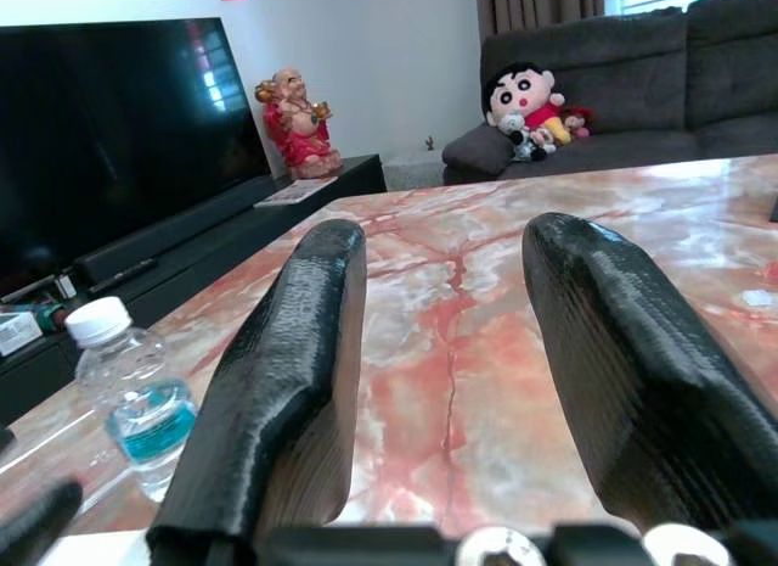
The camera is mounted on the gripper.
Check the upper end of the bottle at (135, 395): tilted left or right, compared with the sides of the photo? Left
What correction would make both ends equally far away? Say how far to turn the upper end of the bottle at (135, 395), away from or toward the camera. Turn it away from the camera by 17°
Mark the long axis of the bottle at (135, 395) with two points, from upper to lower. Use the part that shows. (95, 301) and (177, 491)
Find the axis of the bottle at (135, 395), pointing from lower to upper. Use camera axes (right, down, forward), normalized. (-0.27, -0.93, -0.25)
